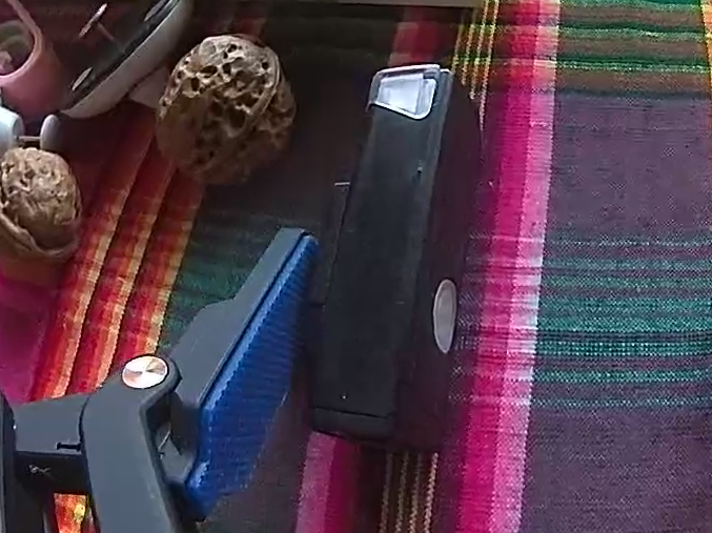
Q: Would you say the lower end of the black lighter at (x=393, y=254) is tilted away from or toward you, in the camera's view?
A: toward
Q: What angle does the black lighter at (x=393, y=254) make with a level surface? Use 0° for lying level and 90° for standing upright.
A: 1°
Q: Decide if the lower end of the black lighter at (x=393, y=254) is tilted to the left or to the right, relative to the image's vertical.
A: left
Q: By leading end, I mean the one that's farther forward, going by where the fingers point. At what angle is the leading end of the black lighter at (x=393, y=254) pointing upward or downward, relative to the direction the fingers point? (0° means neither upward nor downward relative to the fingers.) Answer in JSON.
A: {"direction": "up", "degrees": 39}
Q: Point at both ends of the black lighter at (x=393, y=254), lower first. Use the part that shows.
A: (x=364, y=442) and (x=428, y=64)
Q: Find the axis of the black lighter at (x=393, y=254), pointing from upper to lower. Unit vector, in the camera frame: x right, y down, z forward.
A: (-0.19, 0.94, -0.29)
